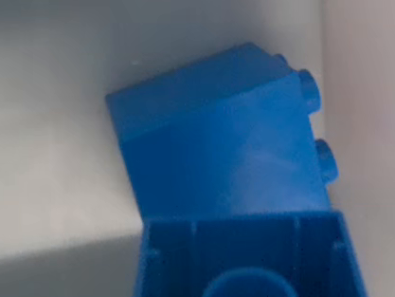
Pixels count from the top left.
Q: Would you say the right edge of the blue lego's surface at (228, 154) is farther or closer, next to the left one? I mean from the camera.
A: farther
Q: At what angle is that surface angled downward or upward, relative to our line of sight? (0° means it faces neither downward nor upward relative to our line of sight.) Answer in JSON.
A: {"direction": "down", "degrees": 17}
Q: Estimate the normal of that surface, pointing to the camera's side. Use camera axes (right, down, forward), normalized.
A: [0.14, 0.28, -0.95]
